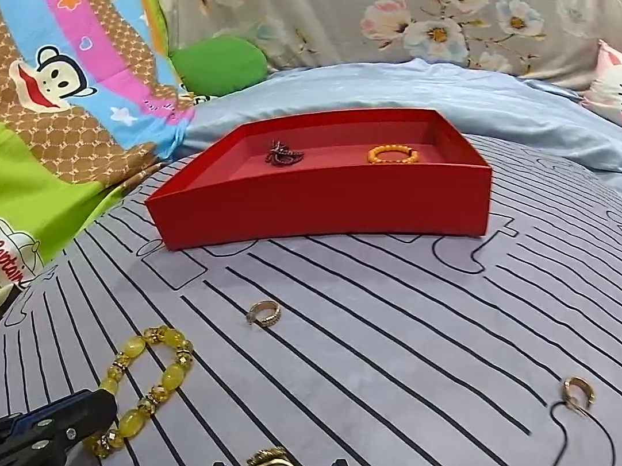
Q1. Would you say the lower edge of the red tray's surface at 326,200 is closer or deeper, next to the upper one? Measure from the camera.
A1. deeper

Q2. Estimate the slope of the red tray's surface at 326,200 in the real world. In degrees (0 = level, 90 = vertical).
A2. 88 degrees

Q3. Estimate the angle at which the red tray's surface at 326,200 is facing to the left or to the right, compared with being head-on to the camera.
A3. to the left by 7 degrees

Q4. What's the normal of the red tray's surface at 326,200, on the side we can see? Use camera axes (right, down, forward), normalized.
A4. [-0.14, 0.53, -0.83]

